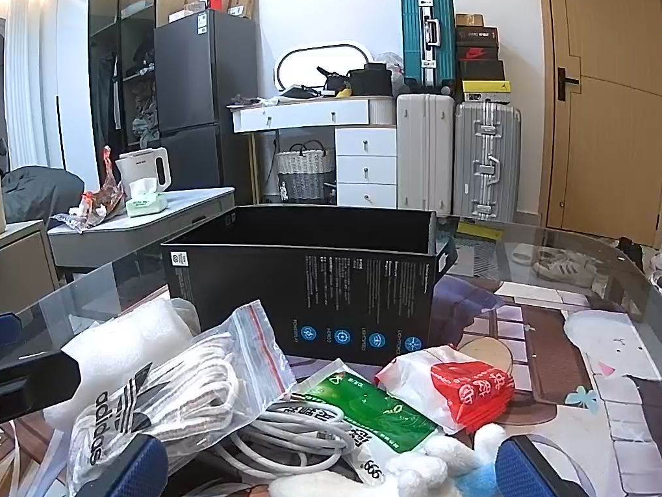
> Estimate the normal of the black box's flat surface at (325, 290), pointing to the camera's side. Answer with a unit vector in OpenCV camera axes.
x=-0.23, y=0.29, z=-0.93
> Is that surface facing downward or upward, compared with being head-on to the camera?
down
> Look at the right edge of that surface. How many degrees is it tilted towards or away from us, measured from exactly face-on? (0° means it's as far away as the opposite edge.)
towards by 16 deg
